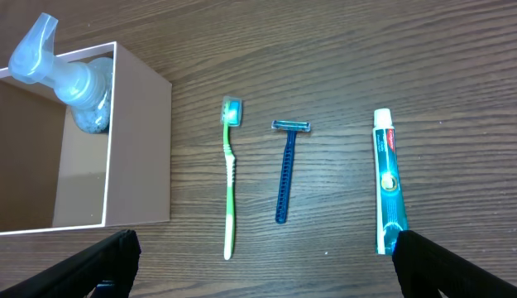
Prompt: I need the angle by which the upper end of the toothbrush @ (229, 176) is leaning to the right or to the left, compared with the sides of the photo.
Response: 1° left

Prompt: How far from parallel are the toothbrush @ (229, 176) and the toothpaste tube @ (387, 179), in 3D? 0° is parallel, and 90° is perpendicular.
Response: 4°

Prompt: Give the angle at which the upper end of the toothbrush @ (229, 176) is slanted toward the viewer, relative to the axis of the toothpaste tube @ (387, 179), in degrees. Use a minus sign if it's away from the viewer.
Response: -4

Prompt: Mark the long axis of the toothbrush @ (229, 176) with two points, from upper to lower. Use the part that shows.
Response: (228, 96) and (231, 260)

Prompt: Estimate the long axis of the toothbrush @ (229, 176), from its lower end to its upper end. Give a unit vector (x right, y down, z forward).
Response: x=-0.04, y=-0.98, z=0.21

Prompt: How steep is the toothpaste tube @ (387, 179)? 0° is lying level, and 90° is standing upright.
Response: 5°

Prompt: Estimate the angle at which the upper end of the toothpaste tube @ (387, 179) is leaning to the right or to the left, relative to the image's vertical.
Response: 6° left

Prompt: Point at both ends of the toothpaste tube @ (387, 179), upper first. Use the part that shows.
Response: (380, 109) and (394, 255)

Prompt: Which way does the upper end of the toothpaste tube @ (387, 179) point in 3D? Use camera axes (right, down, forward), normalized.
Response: x=-0.03, y=-0.99, z=0.14

